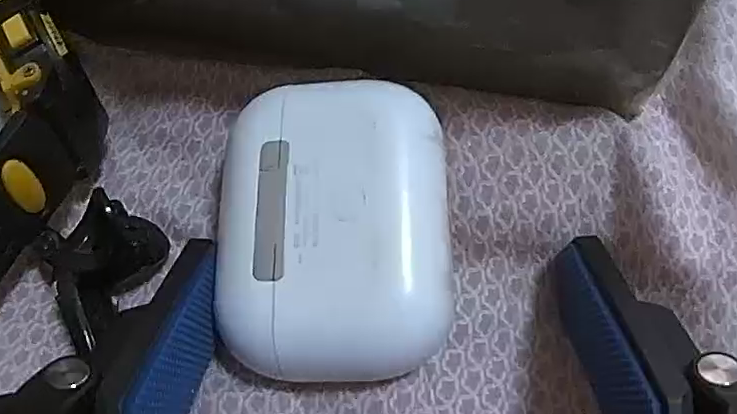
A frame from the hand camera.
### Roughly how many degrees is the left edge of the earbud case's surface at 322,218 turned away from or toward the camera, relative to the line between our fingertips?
2 degrees away from the camera

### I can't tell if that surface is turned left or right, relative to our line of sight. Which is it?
Left

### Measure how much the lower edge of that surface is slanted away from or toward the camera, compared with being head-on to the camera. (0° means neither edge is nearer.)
21 degrees toward the camera

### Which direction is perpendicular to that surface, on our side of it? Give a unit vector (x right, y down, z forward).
[-0.07, -0.37, -0.93]

